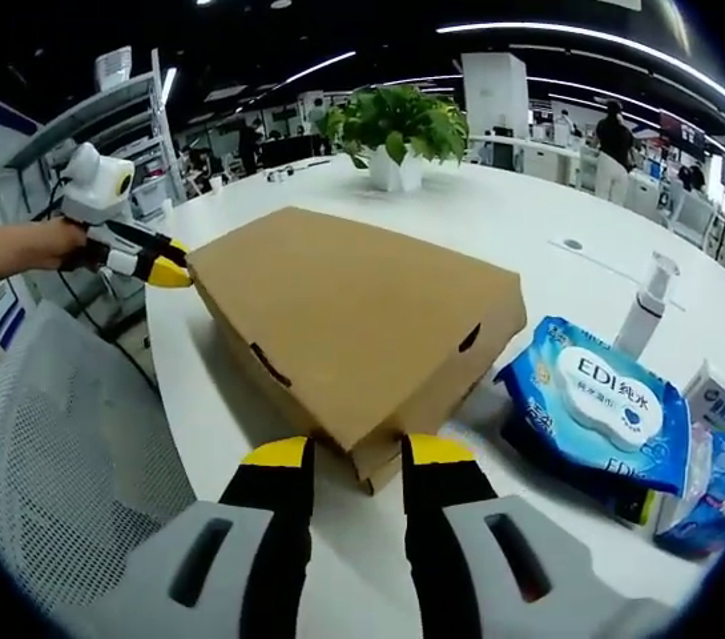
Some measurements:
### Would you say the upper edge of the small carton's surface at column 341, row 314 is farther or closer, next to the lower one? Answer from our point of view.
Farther.

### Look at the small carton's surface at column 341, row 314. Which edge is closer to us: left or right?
The right edge.

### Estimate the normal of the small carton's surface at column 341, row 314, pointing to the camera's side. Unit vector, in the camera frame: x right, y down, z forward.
[-0.13, -0.75, -0.65]

